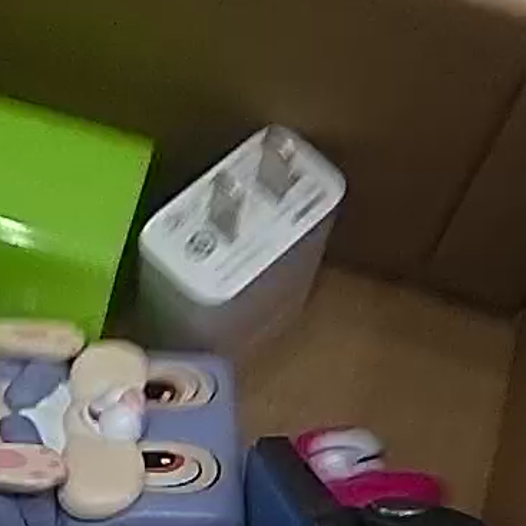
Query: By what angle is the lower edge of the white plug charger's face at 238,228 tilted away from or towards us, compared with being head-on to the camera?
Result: towards by 27 degrees
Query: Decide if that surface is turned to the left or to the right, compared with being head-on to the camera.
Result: right
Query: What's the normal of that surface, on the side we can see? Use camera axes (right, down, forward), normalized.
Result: (0.15, -0.42, -0.90)
